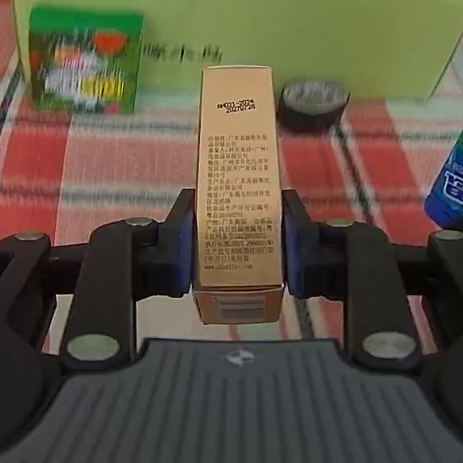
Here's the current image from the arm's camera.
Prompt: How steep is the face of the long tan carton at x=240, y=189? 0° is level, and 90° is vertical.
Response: 16 degrees

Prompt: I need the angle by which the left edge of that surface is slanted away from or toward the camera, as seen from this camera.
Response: away from the camera by 5 degrees

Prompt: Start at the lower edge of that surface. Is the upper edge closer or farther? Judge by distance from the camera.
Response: farther

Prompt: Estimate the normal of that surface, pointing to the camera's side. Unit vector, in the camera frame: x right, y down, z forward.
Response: x=-0.09, y=-0.40, z=-0.91

